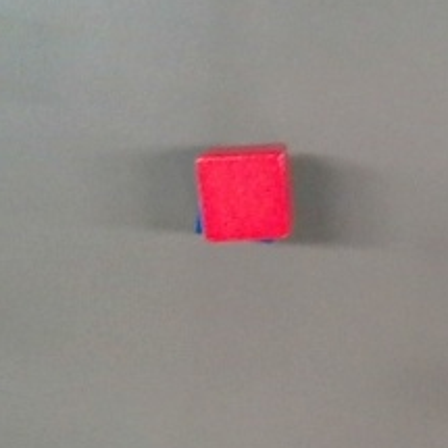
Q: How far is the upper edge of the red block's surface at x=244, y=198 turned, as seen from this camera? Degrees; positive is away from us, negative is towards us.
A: -10
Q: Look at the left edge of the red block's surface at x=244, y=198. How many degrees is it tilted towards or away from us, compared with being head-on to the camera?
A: 5° away
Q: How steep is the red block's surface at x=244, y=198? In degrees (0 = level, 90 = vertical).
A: 1°
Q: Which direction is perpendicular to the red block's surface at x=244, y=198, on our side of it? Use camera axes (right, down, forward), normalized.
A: x=-0.12, y=0.21, z=-0.97
